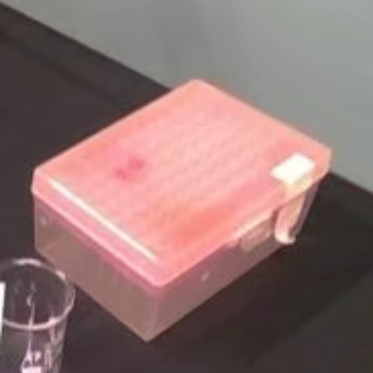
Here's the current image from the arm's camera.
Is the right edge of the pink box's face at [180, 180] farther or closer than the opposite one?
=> Farther.
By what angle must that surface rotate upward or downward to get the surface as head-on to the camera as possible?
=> Turn it 47° downward.
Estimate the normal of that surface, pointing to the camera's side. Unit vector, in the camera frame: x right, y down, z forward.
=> x=0.15, y=-0.72, z=-0.67
